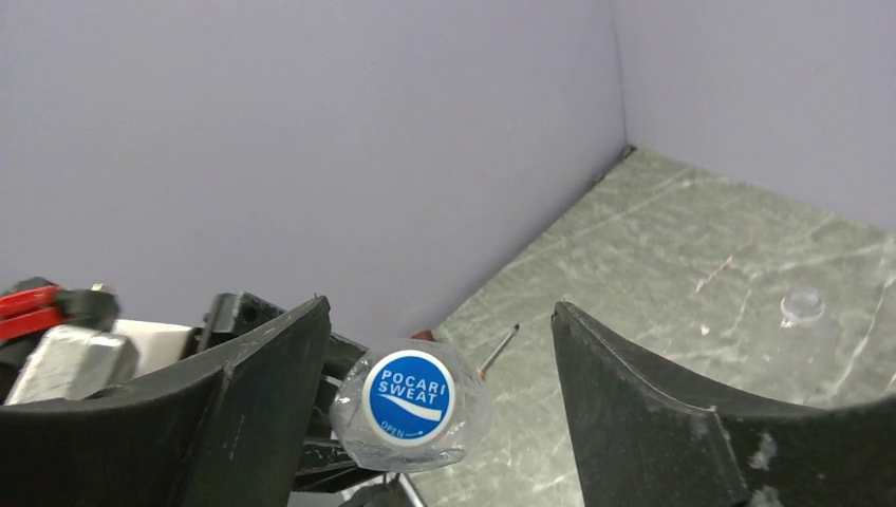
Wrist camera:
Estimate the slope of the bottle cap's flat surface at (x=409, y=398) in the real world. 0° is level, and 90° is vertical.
37 deg
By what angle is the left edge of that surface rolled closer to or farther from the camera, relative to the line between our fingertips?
Farther from the camera by 3 deg
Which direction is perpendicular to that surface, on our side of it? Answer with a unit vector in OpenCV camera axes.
(-0.07, -0.16, -0.98)
